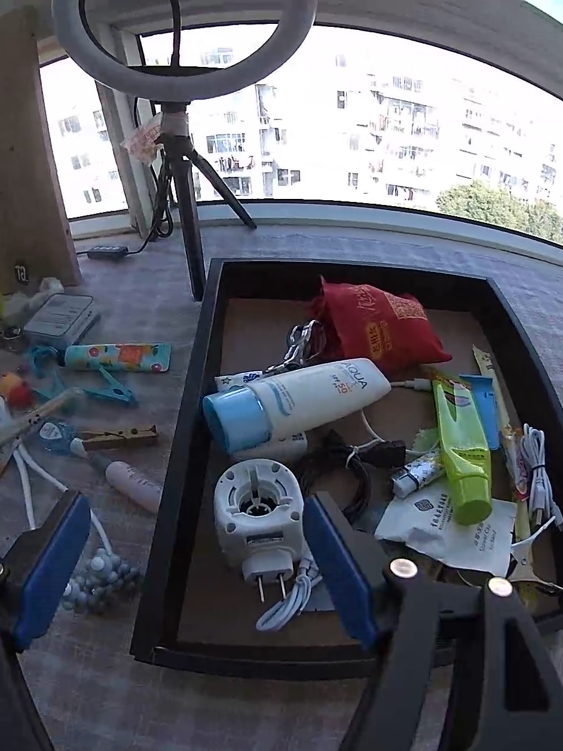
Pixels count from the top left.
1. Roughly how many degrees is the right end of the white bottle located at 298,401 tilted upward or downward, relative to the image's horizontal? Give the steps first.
Ends: right 385,370; left 209,430
Result: Upward by 19°.
